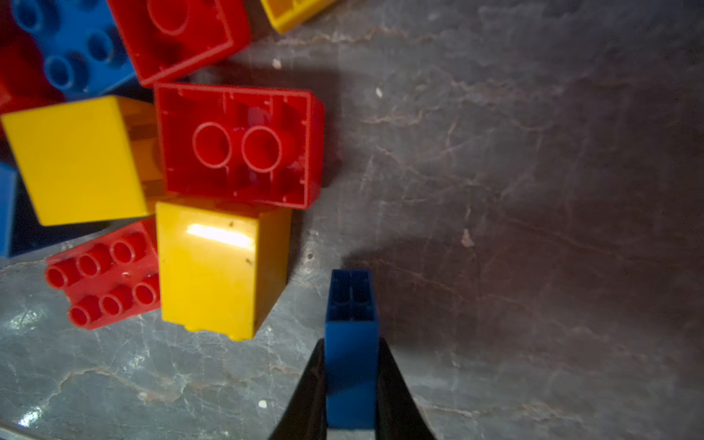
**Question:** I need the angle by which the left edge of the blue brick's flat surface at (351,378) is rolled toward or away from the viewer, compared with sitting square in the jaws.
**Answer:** 1 degree toward

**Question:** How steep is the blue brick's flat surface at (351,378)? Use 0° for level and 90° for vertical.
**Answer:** 6 degrees

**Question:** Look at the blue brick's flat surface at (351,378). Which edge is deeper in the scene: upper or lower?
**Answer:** Lower

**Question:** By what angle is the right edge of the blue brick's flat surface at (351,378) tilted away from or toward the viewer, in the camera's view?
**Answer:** 2 degrees away

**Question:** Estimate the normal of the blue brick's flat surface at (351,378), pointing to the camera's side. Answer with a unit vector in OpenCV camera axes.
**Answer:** x=0.03, y=0.23, z=-0.97

